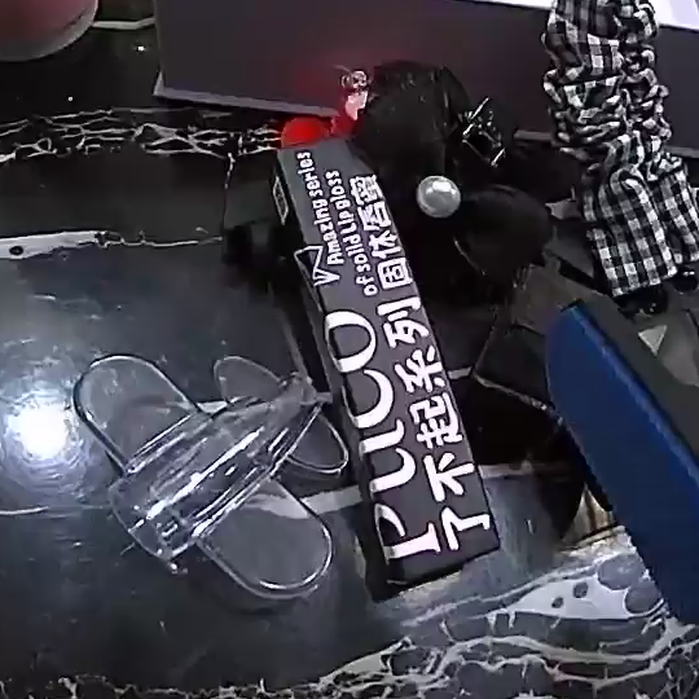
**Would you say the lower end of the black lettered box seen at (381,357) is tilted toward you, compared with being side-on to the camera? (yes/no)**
Yes.

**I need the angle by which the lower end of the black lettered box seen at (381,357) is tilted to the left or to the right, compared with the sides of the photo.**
Right by 17°.

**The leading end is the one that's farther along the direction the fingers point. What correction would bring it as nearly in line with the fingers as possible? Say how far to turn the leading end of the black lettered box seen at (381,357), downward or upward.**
Turn it down by 41°.

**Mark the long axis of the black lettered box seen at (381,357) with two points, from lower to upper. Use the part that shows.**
(444,574) and (312,139)

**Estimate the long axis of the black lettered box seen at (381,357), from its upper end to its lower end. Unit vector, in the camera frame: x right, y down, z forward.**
[0.28, 0.94, -0.18]

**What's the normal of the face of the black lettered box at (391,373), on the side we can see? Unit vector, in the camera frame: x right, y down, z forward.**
[0.14, -0.23, -0.96]

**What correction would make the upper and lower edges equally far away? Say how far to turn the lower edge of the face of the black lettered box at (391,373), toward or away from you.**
Turn it away from me by 12°.

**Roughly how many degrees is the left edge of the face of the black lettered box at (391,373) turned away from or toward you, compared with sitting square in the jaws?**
Away by 2°.

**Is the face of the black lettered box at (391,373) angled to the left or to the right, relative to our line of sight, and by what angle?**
Right by 11°.

